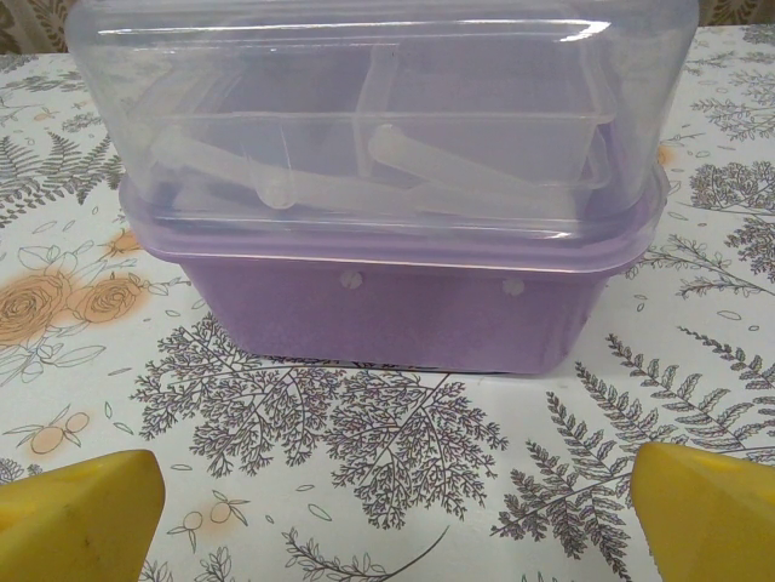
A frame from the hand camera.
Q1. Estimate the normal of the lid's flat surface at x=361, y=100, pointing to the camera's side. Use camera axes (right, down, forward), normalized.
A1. [-0.12, 0.68, -0.72]

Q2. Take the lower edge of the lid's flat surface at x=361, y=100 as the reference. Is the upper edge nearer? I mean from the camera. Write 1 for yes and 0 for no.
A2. 1

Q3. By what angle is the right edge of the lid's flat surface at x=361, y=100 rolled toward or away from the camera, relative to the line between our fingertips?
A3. toward the camera by 7°

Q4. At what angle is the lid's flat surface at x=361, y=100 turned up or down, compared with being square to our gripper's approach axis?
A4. down by 18°

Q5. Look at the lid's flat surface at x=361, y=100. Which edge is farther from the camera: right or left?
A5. the left edge

